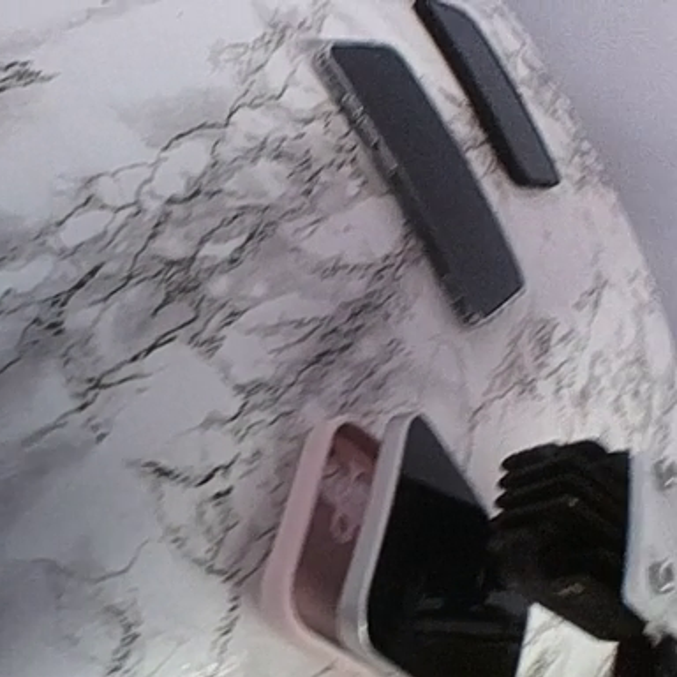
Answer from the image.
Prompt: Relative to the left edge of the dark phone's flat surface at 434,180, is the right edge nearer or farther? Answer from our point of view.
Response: farther

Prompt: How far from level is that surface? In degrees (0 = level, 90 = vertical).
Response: 1 degree

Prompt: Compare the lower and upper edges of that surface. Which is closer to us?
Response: lower

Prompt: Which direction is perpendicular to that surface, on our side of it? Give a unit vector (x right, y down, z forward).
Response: x=0.68, y=-0.27, z=-0.69

